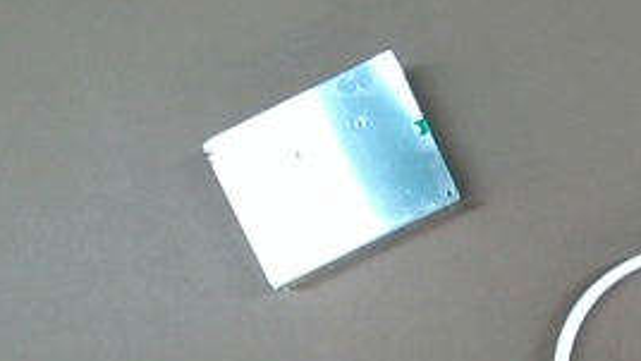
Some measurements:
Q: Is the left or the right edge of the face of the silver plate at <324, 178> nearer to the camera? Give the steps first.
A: Normal (right, down, forward): [-0.17, -0.11, -0.98]
Result: right
